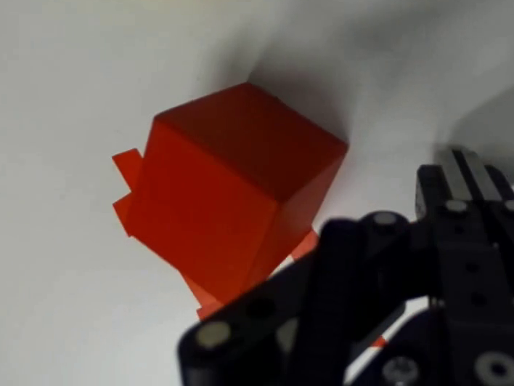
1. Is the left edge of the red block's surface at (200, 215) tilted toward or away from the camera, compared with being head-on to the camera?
Away from the camera
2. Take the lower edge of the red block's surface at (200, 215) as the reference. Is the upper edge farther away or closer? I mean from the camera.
Closer
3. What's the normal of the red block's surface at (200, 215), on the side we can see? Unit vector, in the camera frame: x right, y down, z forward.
x=-0.55, y=0.38, z=-0.75
